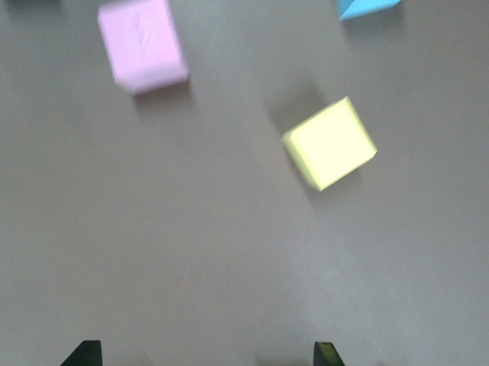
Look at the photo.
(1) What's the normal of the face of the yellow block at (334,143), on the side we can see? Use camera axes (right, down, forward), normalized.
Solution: [0.02, 0.09, -1.00]
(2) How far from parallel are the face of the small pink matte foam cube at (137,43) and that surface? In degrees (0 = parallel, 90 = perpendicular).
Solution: 2°.
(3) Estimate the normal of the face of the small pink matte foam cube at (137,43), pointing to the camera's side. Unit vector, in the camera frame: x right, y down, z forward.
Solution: [0.02, 0.06, -1.00]
